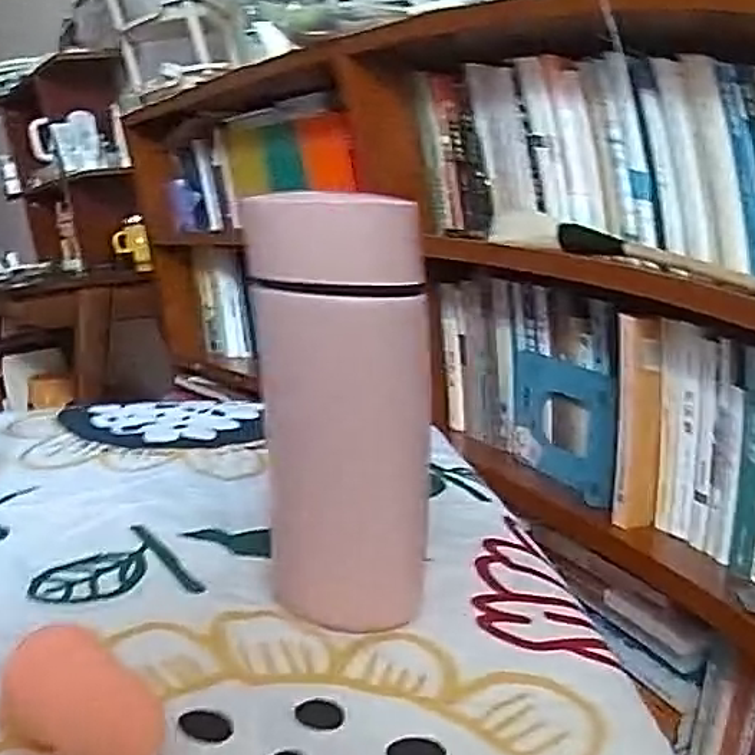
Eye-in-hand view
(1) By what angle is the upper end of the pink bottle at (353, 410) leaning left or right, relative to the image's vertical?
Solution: 1 degree left
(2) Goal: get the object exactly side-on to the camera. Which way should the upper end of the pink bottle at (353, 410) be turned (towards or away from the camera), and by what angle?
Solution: turn it 17 degrees away from the camera
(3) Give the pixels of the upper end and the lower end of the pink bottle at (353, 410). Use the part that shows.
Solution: (337, 192) and (346, 630)
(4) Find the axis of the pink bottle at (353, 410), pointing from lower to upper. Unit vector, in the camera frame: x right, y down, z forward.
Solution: (0.04, -0.97, -0.23)
